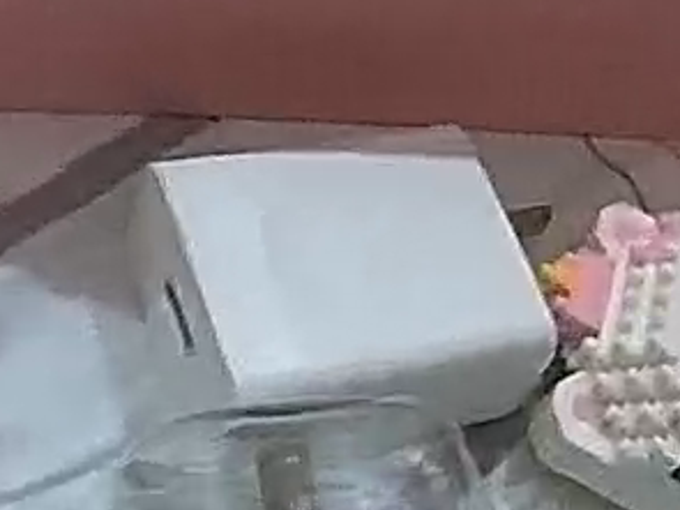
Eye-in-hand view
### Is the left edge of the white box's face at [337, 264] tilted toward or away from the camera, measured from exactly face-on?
Toward the camera

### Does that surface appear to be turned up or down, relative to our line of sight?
Up

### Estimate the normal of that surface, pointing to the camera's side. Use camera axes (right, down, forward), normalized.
x=0.31, y=-0.56, z=-0.77

